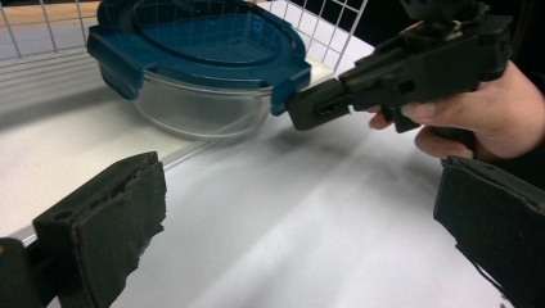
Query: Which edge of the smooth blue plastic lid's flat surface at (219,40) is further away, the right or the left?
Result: Right.
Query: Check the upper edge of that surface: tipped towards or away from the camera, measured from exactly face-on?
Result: Away.
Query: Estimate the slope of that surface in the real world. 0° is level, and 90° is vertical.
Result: 3 deg.
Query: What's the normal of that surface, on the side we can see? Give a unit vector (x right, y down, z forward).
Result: x=0.21, y=-0.71, z=-0.67
